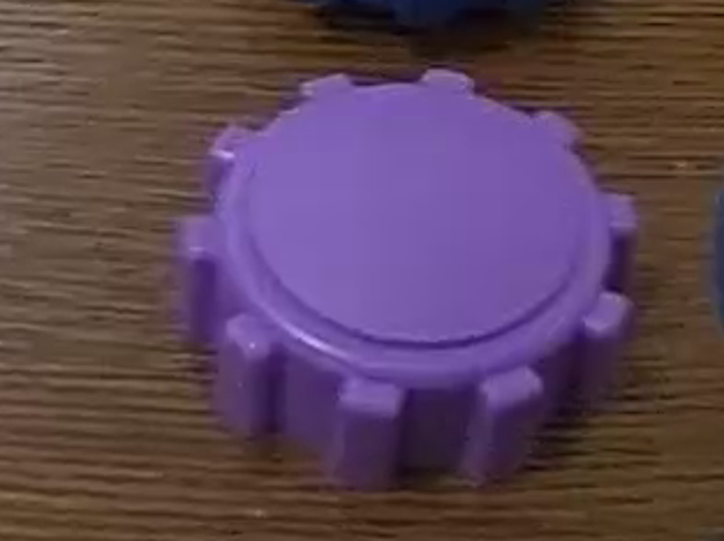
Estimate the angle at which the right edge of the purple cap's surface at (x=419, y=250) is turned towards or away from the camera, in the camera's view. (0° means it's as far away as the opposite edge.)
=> 6° away.
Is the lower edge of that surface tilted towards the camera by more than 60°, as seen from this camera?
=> No.
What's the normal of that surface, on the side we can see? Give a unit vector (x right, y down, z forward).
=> [0.06, -0.60, -0.79]
